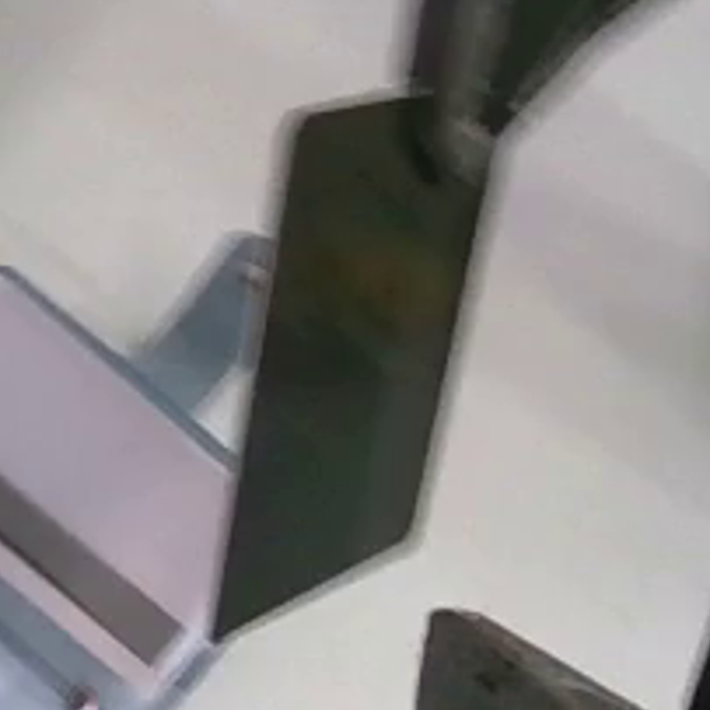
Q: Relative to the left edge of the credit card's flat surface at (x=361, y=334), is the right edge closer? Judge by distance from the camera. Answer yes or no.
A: no
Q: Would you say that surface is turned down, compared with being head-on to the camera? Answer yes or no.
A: yes
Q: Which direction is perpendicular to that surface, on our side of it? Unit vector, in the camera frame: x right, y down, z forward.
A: [0.68, 0.31, -0.66]
